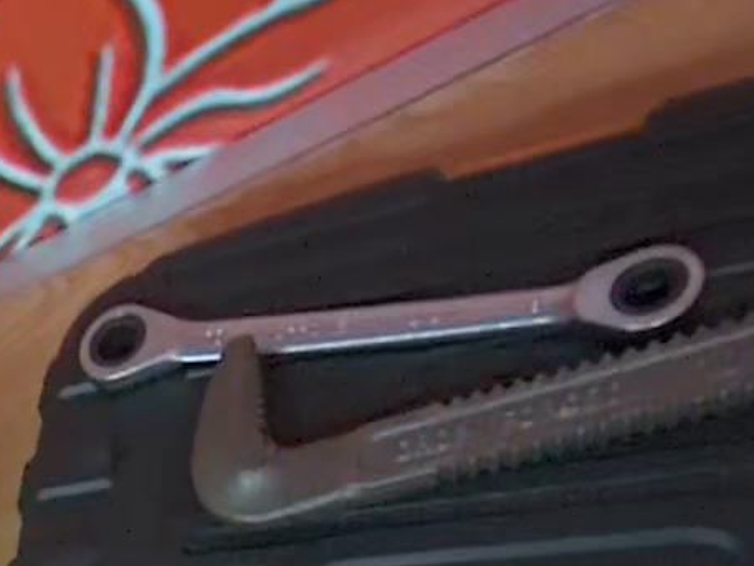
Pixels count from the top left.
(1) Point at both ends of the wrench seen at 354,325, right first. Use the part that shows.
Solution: 702,290 and 79,352
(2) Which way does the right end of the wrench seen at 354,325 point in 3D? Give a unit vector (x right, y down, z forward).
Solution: [0.98, 0.01, -0.18]
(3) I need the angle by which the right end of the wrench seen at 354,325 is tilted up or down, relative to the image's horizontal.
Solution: up by 6°
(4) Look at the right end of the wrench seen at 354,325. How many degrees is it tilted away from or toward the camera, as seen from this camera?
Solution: toward by 11°
